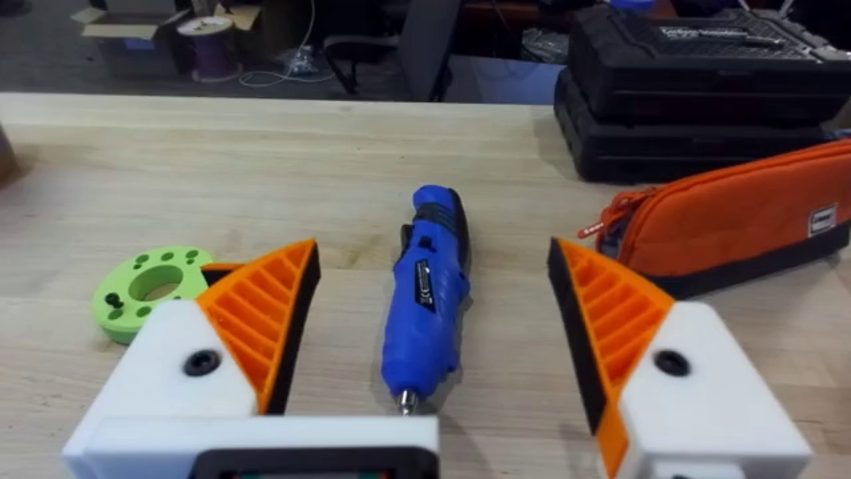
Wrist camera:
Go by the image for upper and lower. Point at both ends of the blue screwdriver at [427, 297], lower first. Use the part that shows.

[407, 415] and [445, 187]

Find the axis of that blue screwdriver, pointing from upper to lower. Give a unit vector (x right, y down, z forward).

x=-0.12, y=0.65, z=-0.75

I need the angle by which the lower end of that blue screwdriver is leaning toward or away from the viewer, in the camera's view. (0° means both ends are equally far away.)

45 degrees toward

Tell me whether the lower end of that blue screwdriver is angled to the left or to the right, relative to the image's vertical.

left

